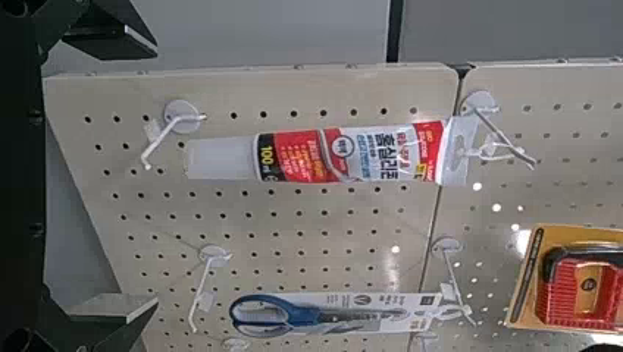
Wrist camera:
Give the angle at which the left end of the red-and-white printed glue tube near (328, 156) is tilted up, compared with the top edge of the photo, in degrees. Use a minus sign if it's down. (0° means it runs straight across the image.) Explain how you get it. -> Ends: left (186, 161); right (477, 150)
Result: -2
